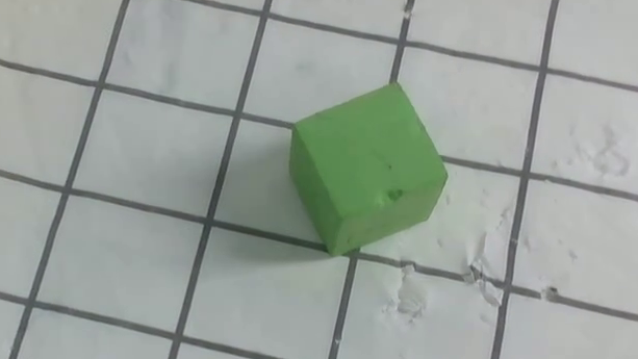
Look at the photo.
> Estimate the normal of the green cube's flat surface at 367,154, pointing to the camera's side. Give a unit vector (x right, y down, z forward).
x=0.07, y=-0.40, z=-0.91
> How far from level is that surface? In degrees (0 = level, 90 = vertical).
3°
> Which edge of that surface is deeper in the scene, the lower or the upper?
the upper edge
